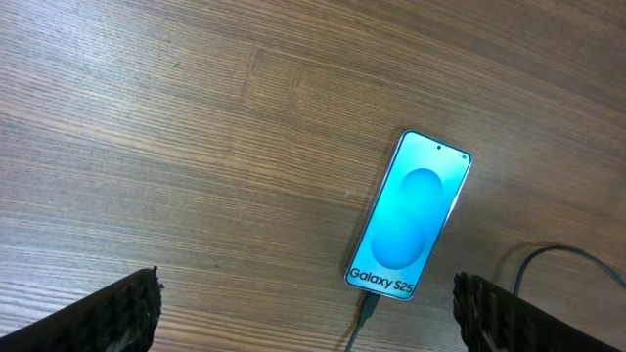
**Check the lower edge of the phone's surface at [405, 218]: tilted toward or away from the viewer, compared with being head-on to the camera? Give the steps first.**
Normal (right, down, forward): [0.13, 0.17, -0.98]
Result: away

